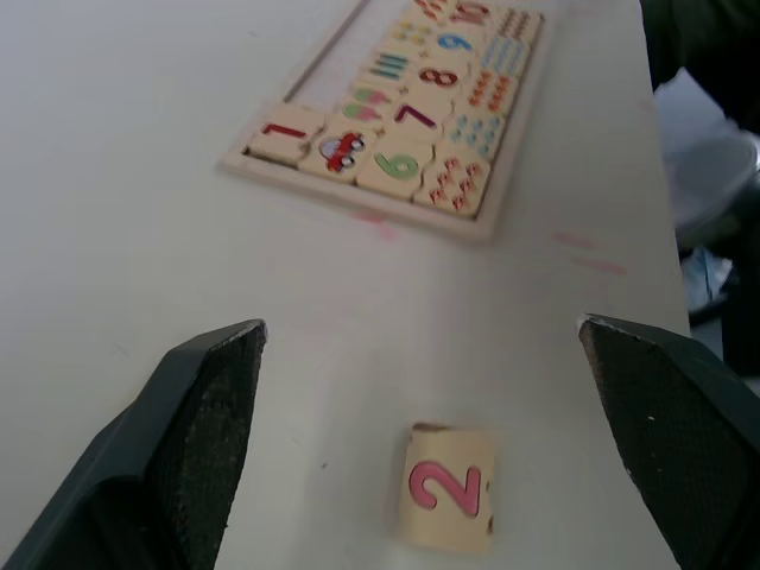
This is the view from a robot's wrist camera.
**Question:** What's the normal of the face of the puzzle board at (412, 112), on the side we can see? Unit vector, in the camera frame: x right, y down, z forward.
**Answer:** x=0.03, y=-0.55, z=-0.83

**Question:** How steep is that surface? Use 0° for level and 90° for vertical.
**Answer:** 1 degree

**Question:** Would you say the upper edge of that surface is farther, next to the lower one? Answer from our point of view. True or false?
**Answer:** true

